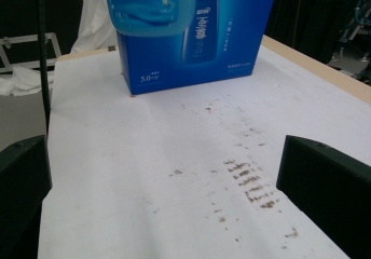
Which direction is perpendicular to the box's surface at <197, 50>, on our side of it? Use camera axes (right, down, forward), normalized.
[0.36, 0.61, -0.71]

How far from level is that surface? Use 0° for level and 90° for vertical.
89°

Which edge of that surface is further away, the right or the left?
right

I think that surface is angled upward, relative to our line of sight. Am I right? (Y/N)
N

